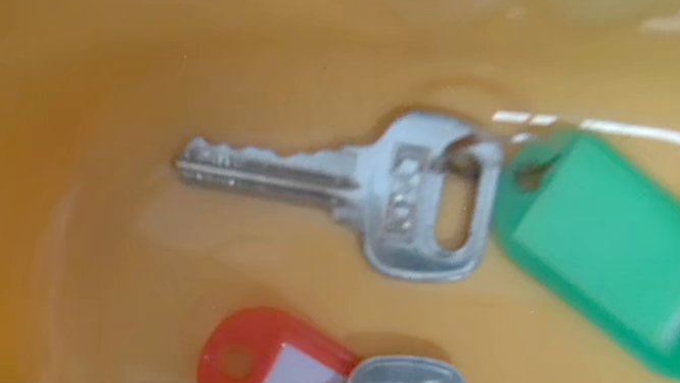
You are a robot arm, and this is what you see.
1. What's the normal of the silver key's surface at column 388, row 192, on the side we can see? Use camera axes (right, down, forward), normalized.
[-0.01, -0.03, -1.00]
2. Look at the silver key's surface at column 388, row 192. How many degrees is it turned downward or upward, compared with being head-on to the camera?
Up by 2 degrees
